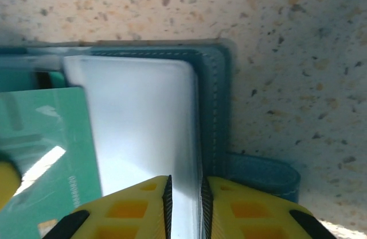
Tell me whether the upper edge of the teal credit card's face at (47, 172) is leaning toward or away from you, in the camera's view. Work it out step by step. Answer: Normal (right, down, forward): x=0.49, y=0.33, z=-0.81
Result: Toward
